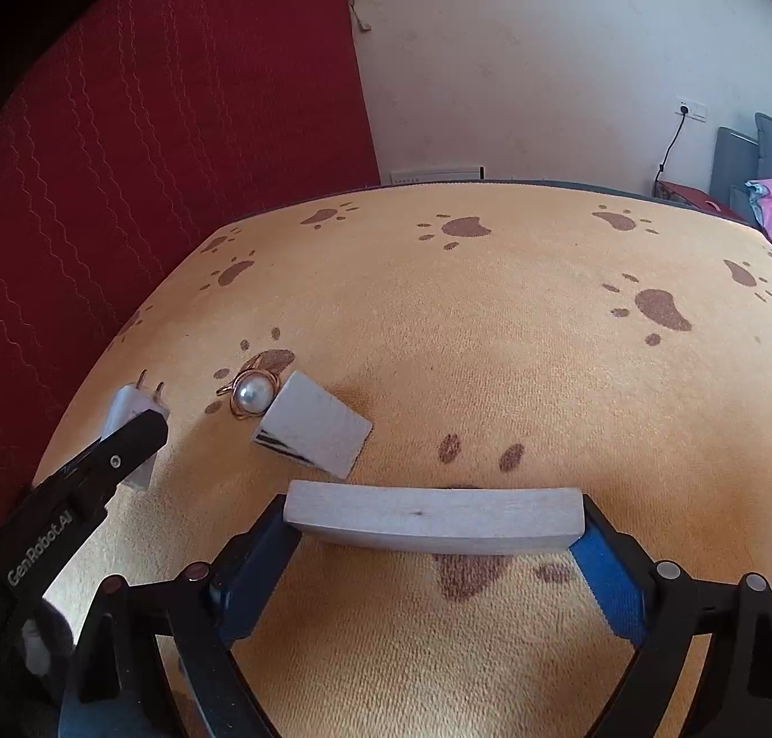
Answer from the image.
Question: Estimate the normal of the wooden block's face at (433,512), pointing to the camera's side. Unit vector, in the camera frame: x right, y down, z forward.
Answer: [-0.17, -0.62, -0.76]

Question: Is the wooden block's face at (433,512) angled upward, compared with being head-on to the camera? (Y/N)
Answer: Y

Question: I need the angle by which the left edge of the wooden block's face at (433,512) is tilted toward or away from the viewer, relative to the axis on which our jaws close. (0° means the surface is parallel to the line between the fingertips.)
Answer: away from the viewer by 4 deg

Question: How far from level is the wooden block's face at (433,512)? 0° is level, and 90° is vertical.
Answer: 5 deg

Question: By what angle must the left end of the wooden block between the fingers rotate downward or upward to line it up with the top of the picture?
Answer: turn it downward by 3 deg

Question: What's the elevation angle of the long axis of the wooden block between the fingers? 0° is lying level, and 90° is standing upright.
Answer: 4 deg

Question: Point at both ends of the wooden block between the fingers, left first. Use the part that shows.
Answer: (284,507) and (584,521)

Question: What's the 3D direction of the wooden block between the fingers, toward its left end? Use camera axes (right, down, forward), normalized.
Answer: [-0.98, -0.01, 0.21]

